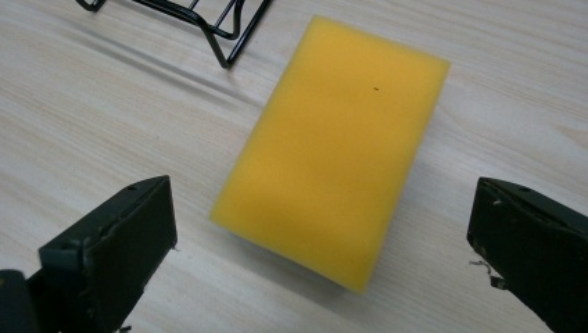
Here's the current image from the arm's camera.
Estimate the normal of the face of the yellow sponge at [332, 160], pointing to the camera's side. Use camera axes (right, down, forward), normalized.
[-0.07, -0.25, -0.96]
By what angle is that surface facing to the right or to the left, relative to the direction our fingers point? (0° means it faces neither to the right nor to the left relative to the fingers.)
Left by 6°
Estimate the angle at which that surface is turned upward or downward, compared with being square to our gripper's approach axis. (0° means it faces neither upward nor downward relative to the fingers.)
Up by 33°
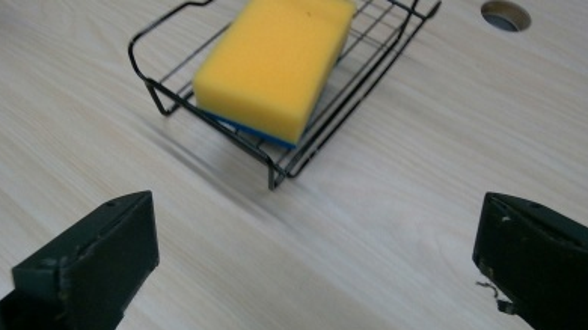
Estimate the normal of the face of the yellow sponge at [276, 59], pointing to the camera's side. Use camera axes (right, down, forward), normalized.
[0.09, -0.47, -0.88]
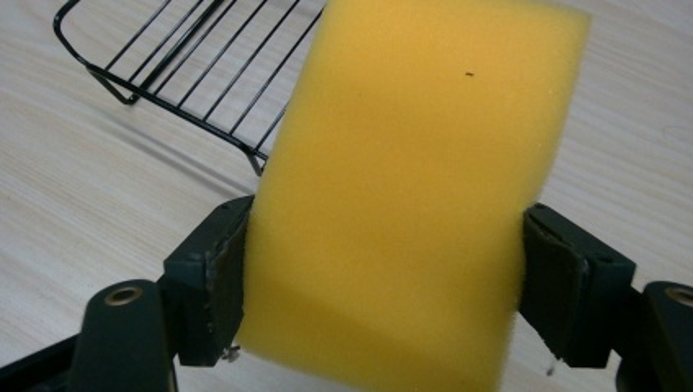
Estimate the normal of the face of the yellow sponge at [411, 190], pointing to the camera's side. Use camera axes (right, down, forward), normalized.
[-0.02, -0.09, -1.00]
